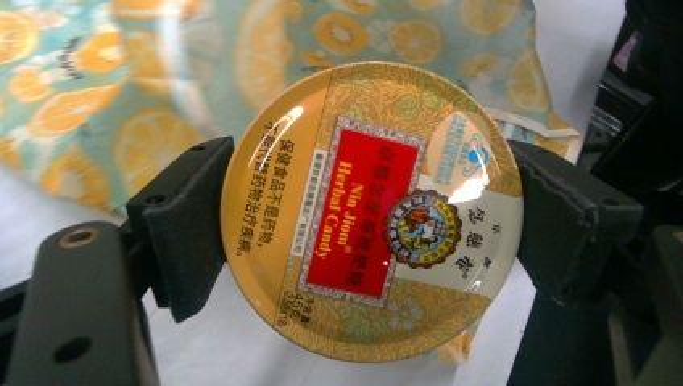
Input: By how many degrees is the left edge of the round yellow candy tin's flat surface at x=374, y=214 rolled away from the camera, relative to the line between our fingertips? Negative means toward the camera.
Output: -2
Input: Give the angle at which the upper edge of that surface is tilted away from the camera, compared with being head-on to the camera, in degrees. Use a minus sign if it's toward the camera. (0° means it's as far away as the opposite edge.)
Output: -6
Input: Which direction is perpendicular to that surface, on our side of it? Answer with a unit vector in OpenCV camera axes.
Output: (0.04, 0.05, -1.00)
